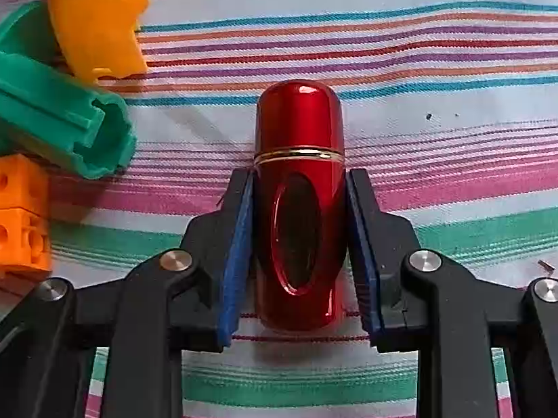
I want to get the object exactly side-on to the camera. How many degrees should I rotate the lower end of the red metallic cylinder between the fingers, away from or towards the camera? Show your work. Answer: Ends: lower (293, 330); upper (308, 80)
Axis, upper to lower (right, down, forward): (-0.07, 1.00, -0.03)
Result: Turn it away from the camera by 3 deg
